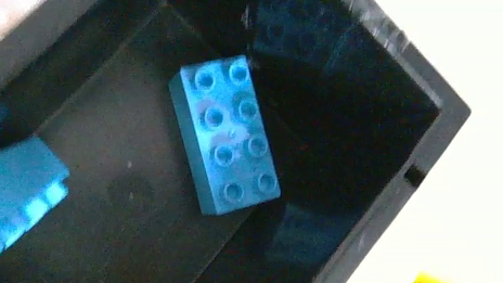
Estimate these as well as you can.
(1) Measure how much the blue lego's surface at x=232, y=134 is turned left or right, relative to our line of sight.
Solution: 21° right
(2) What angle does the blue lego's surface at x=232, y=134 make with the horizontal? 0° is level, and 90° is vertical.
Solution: 4°
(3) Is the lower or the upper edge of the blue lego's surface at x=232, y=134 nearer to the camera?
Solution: the lower edge
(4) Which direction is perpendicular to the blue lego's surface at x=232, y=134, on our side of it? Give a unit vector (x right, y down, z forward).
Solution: [0.39, -0.15, -0.91]
